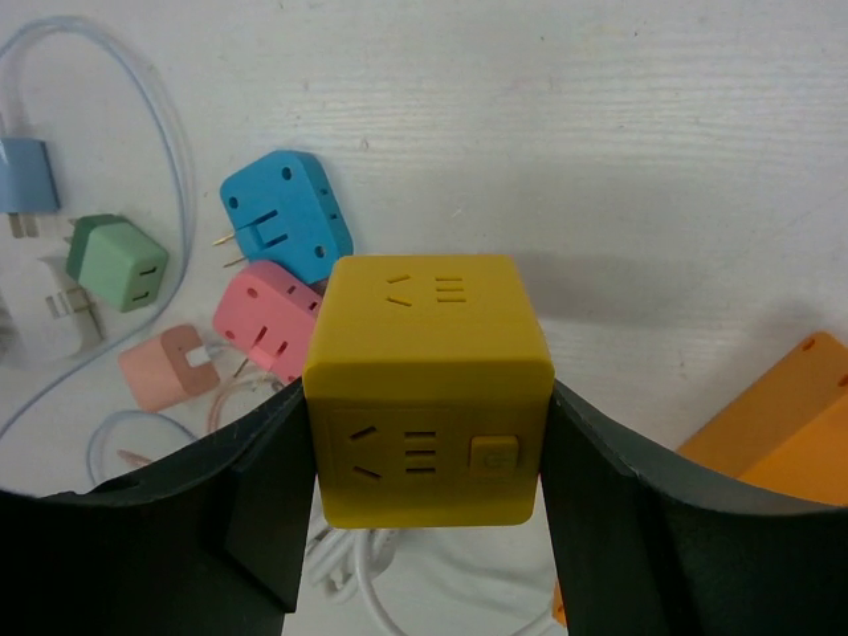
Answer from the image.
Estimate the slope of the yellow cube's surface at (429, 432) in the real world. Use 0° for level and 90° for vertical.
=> 22°
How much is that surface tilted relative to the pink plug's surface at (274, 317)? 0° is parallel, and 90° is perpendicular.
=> 20°
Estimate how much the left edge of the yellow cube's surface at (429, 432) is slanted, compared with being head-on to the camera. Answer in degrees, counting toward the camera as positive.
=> 1
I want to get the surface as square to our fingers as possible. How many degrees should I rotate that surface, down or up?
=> turn it 24° down
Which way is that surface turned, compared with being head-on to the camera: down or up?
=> down
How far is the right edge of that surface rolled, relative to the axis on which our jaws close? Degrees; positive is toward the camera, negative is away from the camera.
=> -1
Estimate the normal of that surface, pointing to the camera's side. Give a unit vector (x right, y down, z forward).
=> (0.00, 0.42, -0.91)
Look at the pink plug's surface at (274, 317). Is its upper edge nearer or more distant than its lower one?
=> nearer
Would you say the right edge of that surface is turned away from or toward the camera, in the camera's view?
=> toward
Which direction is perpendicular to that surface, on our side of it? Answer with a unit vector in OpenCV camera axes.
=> (-0.33, 0.50, -0.80)
